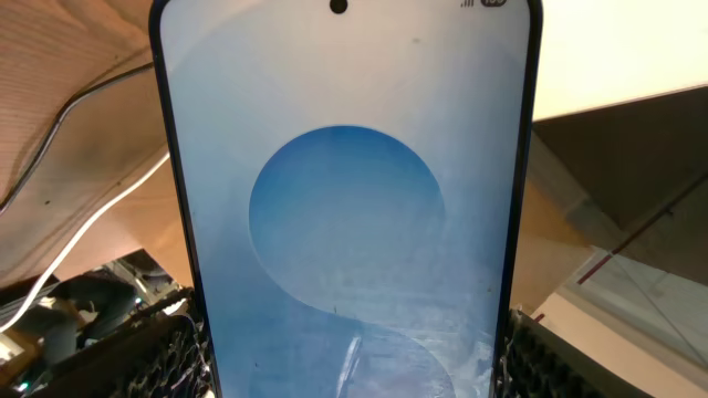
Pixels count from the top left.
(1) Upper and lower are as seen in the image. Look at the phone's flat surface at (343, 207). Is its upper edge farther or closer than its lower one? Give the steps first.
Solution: Normal (right, down, forward): (-0.06, 0.29, -0.95)
Result: closer
